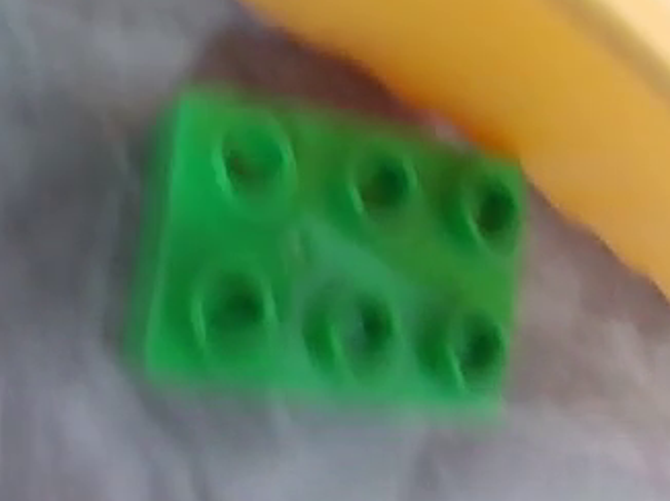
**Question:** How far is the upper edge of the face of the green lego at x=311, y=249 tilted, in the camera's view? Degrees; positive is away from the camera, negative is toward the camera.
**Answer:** 3

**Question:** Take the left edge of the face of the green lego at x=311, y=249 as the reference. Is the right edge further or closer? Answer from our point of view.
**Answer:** further

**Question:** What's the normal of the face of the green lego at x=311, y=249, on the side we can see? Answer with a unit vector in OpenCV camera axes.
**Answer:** (0.36, -0.04, -0.93)

